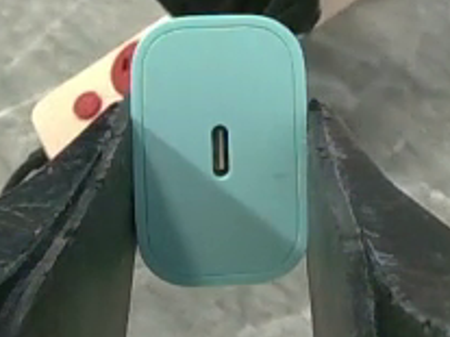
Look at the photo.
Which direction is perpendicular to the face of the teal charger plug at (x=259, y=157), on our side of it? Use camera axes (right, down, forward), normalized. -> x=0.03, y=0.17, z=-0.98
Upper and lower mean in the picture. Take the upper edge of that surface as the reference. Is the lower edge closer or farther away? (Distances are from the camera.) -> farther away
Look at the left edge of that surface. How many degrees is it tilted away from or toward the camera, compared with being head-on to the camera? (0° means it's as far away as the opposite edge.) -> 4° toward
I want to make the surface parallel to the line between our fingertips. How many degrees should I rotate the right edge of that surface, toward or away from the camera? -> turn it 4° toward the camera
